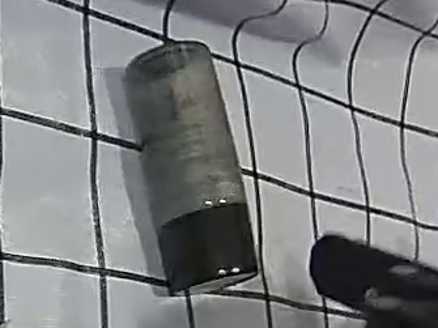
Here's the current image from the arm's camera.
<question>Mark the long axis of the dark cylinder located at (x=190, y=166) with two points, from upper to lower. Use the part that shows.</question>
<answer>(x=162, y=44) and (x=212, y=290)</answer>
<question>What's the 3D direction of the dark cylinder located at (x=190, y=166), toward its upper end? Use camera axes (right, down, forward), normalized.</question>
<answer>[-0.22, -0.94, 0.25]</answer>
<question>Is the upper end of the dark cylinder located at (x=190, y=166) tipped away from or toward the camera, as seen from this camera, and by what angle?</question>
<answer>away from the camera by 15°</answer>
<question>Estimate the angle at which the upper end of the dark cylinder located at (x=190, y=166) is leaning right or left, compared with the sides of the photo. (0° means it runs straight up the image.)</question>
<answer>left by 12°</answer>
